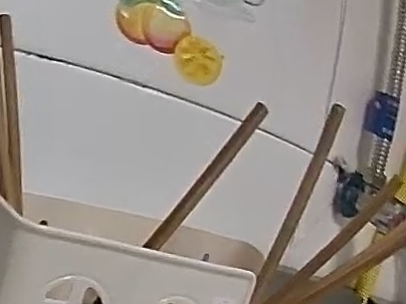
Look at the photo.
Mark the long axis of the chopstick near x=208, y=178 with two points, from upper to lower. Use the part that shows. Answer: x=264, y=104 and x=148, y=251
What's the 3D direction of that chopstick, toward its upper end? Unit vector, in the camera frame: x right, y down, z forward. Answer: [0.64, -0.75, 0.14]
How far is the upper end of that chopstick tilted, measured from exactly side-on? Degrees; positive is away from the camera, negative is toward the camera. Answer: 7
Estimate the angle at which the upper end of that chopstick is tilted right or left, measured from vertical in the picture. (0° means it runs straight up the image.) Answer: 39 degrees right
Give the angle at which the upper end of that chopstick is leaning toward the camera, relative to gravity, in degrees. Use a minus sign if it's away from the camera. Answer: -12
